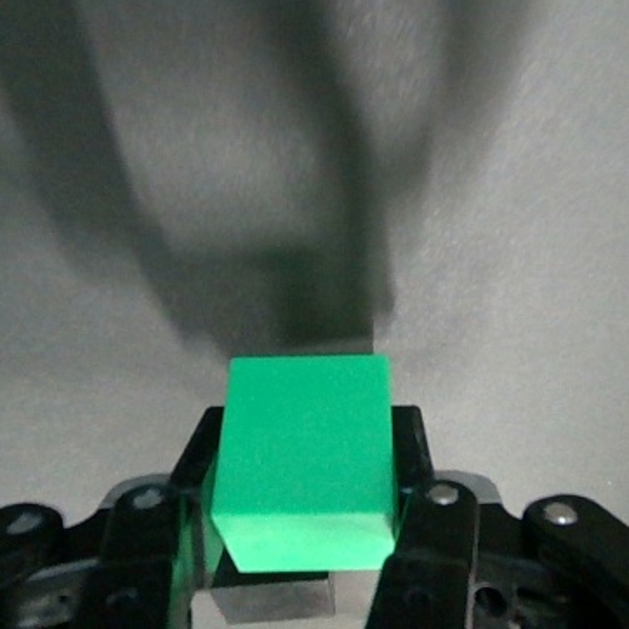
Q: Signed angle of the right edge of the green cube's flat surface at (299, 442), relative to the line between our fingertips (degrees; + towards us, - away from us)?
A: 0
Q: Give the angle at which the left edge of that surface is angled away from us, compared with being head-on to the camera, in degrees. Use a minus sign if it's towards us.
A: 5
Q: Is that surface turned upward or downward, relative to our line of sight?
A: up
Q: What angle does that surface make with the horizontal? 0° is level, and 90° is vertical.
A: 87 degrees
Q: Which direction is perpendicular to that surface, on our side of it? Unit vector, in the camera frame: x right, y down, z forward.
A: (-0.07, -0.58, -0.81)
